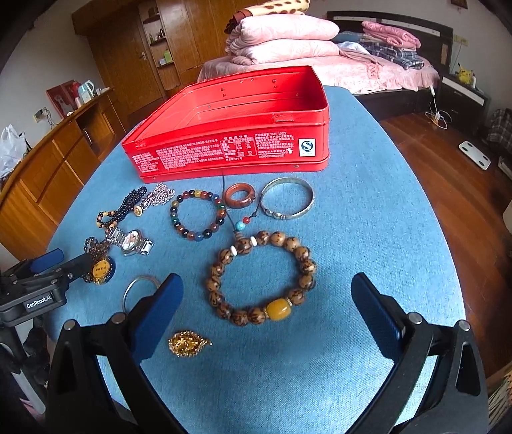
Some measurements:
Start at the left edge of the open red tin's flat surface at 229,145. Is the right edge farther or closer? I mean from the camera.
Closer

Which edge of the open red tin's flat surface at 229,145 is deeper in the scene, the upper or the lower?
The lower edge

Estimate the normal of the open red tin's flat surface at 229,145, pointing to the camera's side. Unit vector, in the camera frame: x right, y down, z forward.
x=-0.15, y=0.78, z=-0.61

